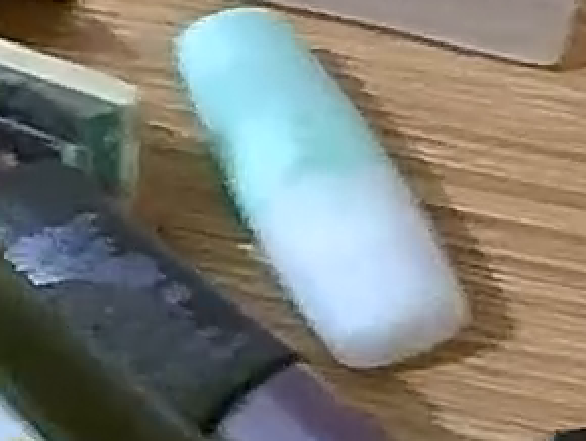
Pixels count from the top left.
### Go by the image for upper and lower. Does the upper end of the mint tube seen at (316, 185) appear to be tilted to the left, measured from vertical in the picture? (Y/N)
Y

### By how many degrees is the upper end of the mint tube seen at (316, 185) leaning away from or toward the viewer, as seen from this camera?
39° away

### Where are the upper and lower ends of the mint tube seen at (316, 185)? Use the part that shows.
(212, 8) and (417, 363)

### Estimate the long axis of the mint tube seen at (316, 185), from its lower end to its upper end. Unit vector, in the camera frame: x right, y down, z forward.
[-0.38, -0.70, 0.60]

